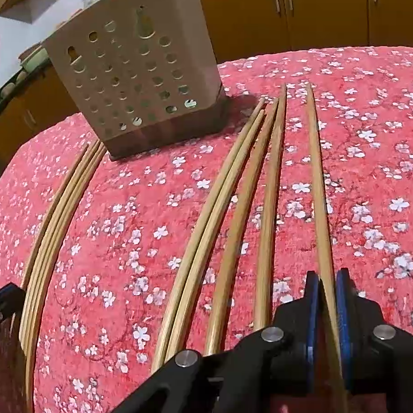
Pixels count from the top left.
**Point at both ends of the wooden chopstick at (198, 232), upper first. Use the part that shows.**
(263, 97) and (154, 373)

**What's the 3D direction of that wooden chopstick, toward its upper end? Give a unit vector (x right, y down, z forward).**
x=0.36, y=-0.80, z=0.48

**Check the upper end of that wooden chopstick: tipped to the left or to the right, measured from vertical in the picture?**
Right

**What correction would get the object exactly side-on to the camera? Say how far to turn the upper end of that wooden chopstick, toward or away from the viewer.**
Turn it toward the viewer by 31 deg

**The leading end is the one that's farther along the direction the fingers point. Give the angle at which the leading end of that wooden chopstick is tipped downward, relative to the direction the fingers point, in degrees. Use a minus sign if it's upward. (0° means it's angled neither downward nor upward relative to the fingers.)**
-39

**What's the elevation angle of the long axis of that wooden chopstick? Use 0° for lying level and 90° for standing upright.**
1 deg

